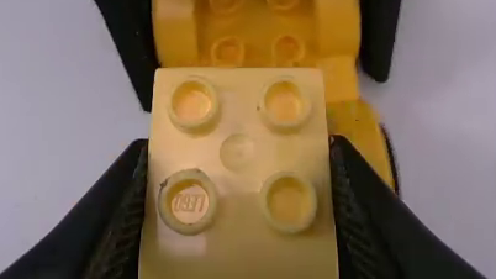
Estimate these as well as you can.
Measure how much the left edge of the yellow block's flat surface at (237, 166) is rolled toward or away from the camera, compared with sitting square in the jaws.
0 degrees.
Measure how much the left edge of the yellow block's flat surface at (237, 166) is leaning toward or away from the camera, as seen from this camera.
Away from the camera by 1 degree.
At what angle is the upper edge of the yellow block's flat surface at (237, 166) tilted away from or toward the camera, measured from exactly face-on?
Away from the camera by 9 degrees.
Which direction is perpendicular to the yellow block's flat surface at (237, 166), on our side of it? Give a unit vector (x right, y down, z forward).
[0.00, -0.21, -0.98]
